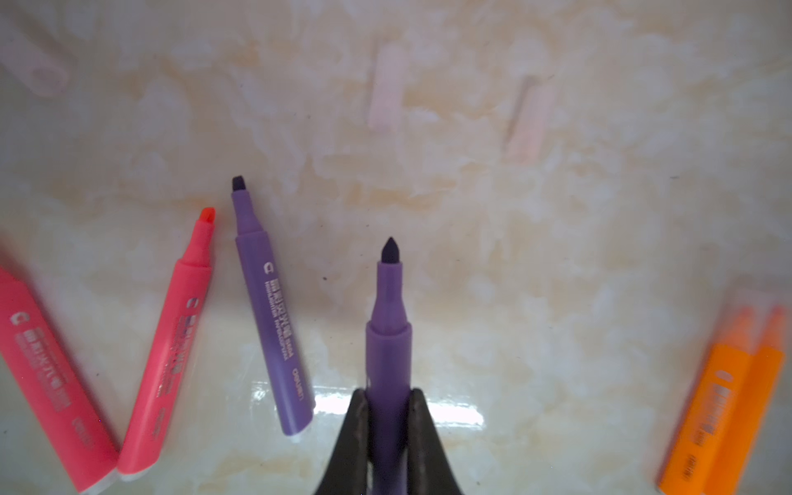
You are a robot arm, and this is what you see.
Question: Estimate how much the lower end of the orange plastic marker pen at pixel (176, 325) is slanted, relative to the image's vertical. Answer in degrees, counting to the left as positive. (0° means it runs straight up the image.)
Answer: 16

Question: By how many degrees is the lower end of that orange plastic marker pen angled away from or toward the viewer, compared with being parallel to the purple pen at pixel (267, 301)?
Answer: 16° away

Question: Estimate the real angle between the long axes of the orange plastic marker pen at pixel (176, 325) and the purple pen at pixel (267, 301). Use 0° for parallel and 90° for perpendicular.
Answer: 31°

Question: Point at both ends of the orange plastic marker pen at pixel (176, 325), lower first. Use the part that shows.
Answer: (131, 480) and (211, 207)

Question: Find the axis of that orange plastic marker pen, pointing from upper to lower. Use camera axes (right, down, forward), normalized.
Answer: [-0.29, 0.96, -0.03]

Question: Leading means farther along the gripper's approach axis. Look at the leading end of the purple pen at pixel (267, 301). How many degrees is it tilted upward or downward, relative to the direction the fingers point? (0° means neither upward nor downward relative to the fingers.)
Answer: 66° up

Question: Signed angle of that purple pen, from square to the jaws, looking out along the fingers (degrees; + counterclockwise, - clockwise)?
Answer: 15

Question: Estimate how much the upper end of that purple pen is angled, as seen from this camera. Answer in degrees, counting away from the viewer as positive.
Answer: -7

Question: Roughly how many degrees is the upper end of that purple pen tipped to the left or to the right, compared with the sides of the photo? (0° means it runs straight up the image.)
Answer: 15° left

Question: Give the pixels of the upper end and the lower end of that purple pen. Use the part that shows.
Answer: (234, 176) and (301, 431)

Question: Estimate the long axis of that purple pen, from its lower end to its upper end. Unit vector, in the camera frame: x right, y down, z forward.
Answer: [-0.25, -0.97, -0.06]

